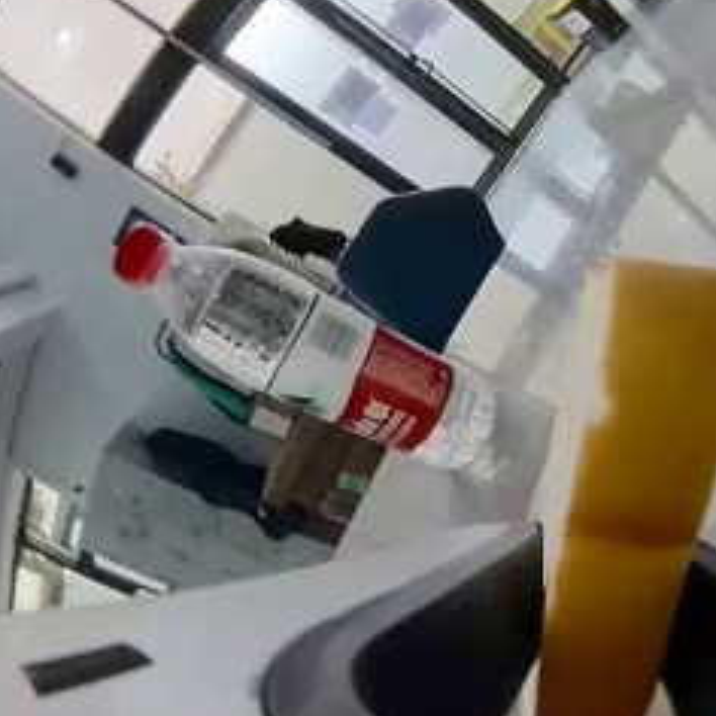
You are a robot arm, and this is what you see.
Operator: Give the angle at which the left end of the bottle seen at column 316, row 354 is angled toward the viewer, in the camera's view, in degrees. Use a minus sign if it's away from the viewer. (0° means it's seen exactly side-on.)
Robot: 3
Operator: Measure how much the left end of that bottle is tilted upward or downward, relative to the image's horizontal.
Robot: up by 28°
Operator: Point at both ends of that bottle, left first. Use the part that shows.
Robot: column 121, row 242 and column 501, row 441
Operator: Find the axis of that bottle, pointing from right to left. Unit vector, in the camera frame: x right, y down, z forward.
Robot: [-0.88, -0.46, -0.11]
